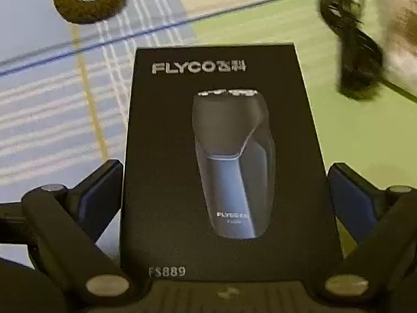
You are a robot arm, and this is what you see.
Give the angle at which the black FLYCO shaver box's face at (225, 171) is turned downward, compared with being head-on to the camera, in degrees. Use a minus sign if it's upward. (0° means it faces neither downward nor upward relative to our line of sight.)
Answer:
-21
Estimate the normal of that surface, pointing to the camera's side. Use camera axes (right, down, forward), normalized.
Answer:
x=-0.03, y=-0.38, z=-0.92
